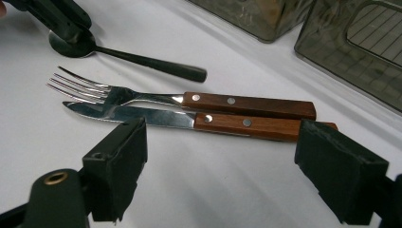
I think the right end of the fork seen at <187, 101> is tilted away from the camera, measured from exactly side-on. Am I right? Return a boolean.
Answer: false
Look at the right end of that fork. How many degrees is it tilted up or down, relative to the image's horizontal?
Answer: 5° down
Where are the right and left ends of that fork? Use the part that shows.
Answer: <316, 112> and <46, 89>
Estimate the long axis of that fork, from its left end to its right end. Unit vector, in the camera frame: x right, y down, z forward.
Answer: x=0.98, y=0.09, z=-0.17
